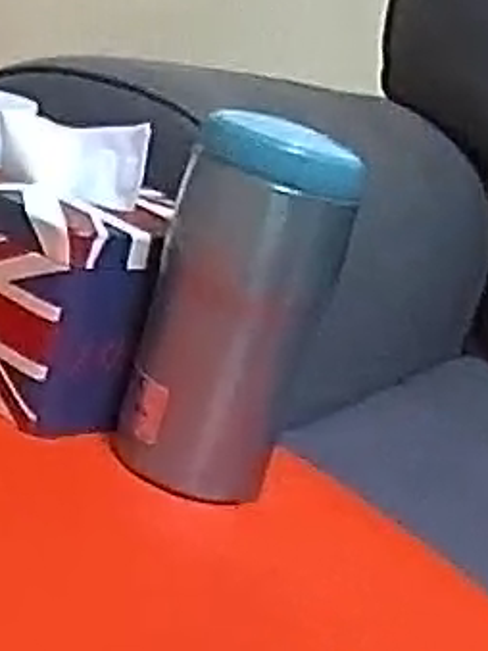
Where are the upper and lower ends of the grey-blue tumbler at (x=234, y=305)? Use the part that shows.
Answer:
(x=286, y=119) and (x=179, y=493)
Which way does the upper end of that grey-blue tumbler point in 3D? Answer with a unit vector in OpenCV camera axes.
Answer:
[0.29, -0.92, -0.27]
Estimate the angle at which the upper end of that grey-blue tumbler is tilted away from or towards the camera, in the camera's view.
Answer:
towards by 15 deg
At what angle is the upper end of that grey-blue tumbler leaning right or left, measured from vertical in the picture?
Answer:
right by 16 deg
